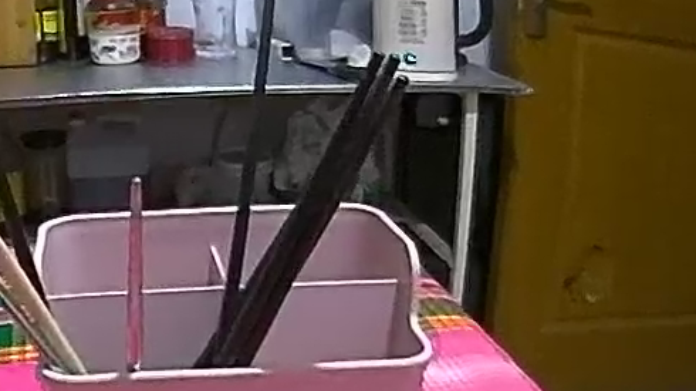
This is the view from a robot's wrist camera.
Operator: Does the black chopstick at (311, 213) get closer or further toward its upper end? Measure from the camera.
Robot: Closer.
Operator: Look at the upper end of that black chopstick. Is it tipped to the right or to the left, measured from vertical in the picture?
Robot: To the right.
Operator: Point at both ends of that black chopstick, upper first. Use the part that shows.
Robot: (395, 57) and (224, 369)
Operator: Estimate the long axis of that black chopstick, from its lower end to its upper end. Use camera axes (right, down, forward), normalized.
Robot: [0.48, -0.82, -0.30]
